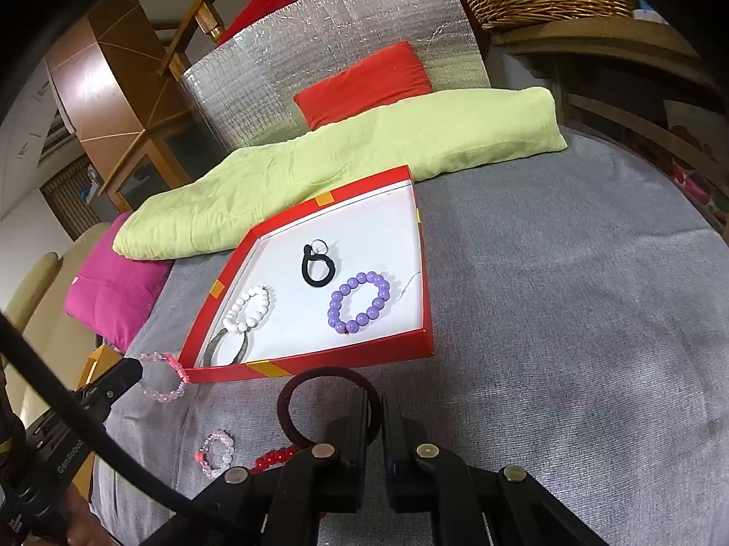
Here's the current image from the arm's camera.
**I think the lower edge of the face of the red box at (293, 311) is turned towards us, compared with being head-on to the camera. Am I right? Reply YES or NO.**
YES

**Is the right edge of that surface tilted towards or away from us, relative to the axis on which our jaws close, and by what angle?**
Towards us by 22°

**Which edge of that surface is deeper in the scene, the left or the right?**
The left edge

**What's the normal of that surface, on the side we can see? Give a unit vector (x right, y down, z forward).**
x=-0.38, y=-0.71, z=-0.60

